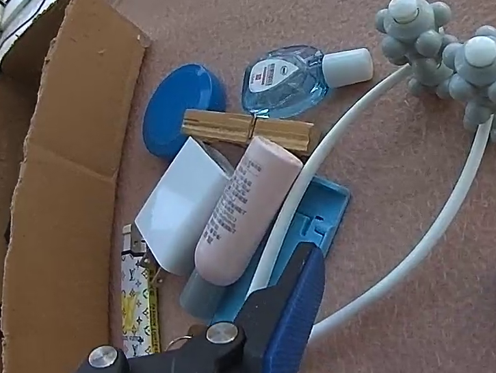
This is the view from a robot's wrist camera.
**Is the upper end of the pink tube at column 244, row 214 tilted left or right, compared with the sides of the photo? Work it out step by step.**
Ends: upper column 281, row 146; lower column 210, row 284
Result: right

